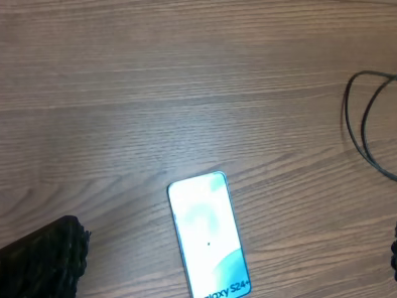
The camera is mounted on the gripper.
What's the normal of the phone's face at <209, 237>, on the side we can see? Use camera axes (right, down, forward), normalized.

(0.21, -0.11, -0.97)

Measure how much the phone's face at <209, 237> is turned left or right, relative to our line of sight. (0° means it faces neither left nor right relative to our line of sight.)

14° right.

